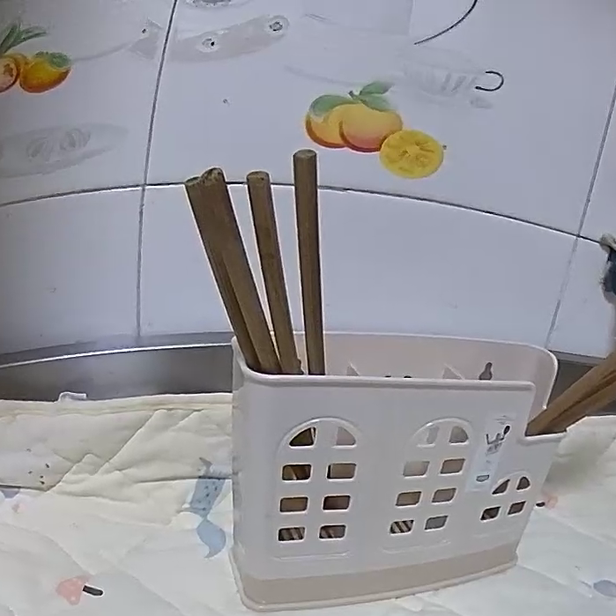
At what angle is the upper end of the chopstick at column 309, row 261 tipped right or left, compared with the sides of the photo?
3 deg left

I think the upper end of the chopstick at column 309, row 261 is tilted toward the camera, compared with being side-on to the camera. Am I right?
yes

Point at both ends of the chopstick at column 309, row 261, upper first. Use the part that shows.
column 304, row 149 and column 317, row 374

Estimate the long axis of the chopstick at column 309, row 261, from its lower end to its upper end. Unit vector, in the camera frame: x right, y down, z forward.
(-0.07, -0.76, -0.64)

